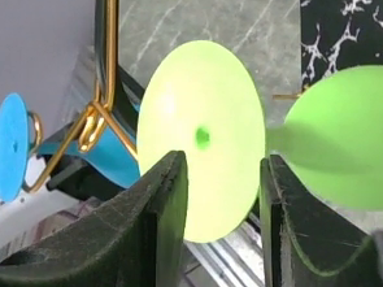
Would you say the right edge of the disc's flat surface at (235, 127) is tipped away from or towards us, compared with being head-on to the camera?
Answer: Towards us
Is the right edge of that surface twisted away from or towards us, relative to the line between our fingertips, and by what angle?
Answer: Towards us by 43 degrees
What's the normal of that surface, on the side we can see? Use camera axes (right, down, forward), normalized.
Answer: (-0.75, 0.01, -0.66)
